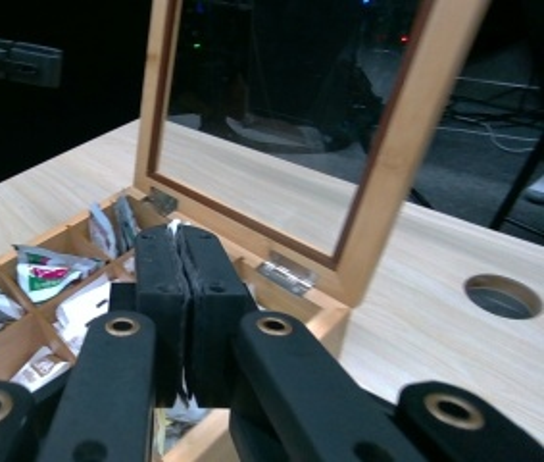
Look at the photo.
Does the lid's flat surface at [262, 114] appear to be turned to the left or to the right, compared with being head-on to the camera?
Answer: To the left
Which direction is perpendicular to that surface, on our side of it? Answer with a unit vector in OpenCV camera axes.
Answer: (-0.56, 0.21, -0.80)
